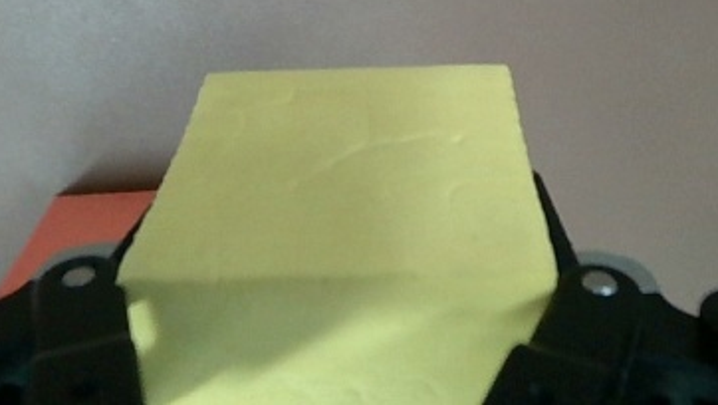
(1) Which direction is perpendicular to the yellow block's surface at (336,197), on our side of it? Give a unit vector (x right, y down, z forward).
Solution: (-0.03, -0.76, -0.65)
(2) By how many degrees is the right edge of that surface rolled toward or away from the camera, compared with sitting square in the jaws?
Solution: 1° away
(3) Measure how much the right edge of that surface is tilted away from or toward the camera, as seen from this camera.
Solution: 4° toward
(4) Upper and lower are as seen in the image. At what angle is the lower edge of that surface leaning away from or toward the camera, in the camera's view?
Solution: 50° toward
